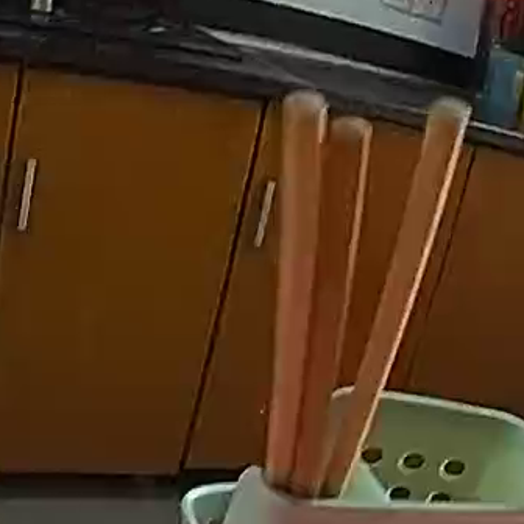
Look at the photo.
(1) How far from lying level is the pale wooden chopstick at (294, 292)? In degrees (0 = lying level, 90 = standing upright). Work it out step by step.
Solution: Ends: upper (304, 92); lower (275, 492)
Axis, lower to upper (right, down, forward): x=0.03, y=-0.73, z=-0.68
Up: x=0.26, y=-0.93, z=-0.27
Result: 61 degrees.
